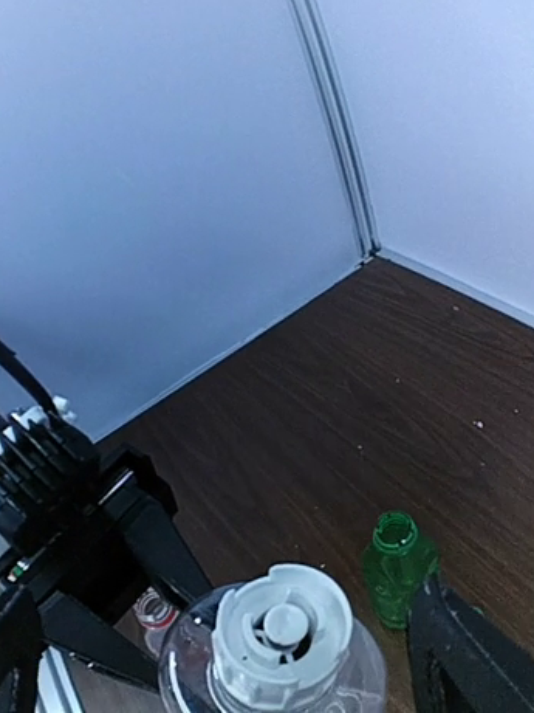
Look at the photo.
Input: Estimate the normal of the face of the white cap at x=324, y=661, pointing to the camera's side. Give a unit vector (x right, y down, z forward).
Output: x=0.09, y=-0.54, z=-0.84
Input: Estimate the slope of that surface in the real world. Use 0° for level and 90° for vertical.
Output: 27 degrees
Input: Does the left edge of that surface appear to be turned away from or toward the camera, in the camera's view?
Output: toward
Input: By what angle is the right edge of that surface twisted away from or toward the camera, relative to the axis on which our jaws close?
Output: 2 degrees away
